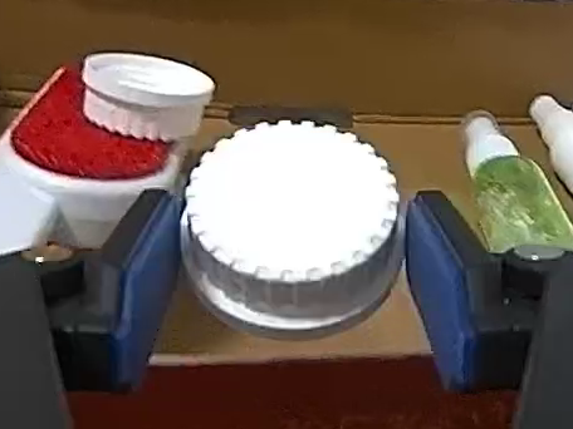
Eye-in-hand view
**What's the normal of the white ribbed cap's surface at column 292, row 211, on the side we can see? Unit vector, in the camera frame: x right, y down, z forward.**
(0.00, -0.69, -0.73)

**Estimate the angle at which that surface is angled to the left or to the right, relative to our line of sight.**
0°

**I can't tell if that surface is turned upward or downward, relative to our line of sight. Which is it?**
Upward

